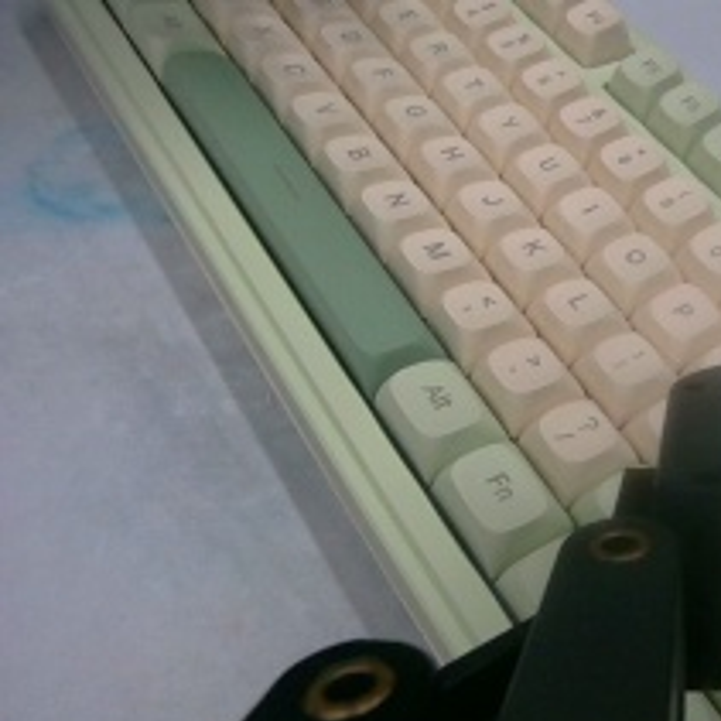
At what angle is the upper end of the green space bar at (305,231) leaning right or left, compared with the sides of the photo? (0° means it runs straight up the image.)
left by 35 deg
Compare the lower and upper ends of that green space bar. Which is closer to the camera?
the lower end
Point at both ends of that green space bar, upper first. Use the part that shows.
(182,54) and (406,377)
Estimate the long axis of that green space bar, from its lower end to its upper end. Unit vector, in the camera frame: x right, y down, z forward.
x=-0.40, y=-0.67, z=0.63
